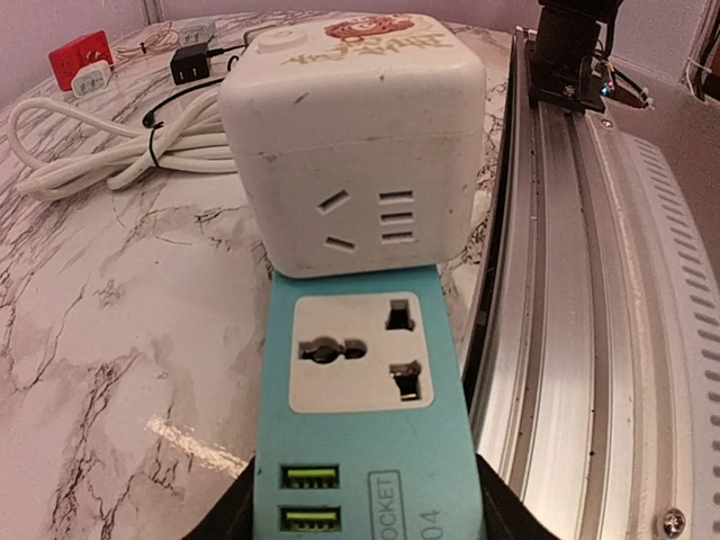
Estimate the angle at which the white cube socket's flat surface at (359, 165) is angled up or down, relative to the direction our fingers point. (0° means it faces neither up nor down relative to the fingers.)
23 deg down.
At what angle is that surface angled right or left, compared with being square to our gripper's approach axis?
3 deg right.
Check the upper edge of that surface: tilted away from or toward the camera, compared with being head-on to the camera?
Toward.
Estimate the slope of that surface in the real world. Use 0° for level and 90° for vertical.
87 deg.
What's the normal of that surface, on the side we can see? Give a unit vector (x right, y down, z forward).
(0.04, 0.72, -0.70)
